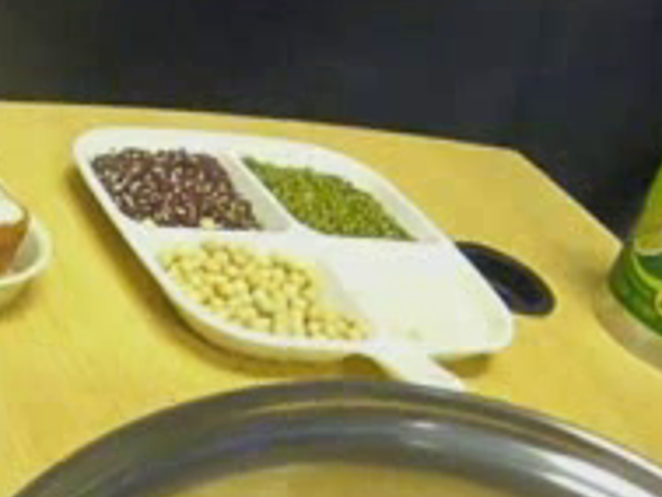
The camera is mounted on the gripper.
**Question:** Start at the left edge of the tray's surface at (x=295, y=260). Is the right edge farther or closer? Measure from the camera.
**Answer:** Farther.

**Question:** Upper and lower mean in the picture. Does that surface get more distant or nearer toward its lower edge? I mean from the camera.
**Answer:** Nearer.

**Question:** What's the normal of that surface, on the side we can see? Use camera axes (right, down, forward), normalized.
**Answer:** (0.34, -0.82, -0.45)

